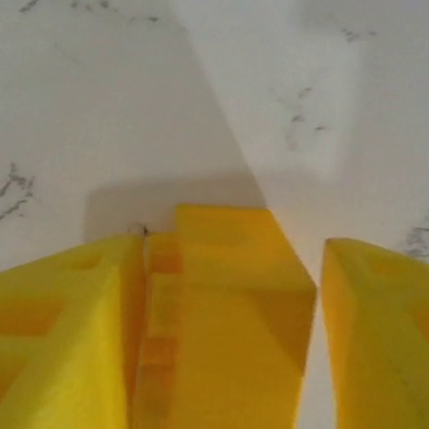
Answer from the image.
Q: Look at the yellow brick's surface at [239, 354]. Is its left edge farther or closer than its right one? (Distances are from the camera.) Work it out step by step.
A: Normal (right, down, forward): (0.11, 0.41, -0.91)
Result: Closer
